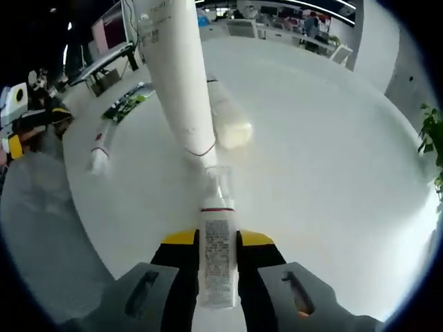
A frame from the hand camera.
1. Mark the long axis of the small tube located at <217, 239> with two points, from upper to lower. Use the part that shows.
<217, 167> and <218, 308>
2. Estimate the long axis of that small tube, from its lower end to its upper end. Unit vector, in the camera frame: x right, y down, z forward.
[-0.02, -0.81, 0.59]
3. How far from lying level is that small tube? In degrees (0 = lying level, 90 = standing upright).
4°
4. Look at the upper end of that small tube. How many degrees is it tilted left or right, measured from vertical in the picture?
1° left
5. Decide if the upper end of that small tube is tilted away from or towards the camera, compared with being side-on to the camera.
away from the camera
